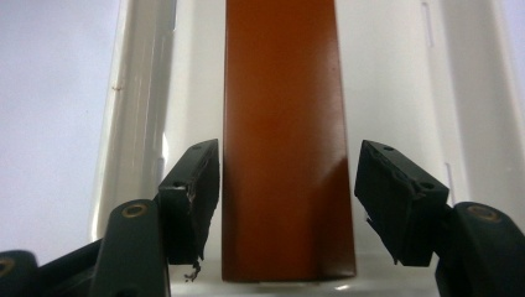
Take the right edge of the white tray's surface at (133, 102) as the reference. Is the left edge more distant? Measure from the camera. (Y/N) N
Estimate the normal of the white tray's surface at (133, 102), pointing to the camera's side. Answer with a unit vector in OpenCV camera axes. (0.99, 0.00, -0.16)
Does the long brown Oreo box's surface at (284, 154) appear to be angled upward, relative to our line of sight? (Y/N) Y
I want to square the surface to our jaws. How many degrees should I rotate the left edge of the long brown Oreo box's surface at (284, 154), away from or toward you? turn it away from me by 1 degree
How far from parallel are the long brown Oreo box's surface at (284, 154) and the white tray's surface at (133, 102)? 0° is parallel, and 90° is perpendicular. 80 degrees
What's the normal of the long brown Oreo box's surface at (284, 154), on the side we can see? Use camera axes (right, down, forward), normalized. (0.03, -0.18, -0.98)
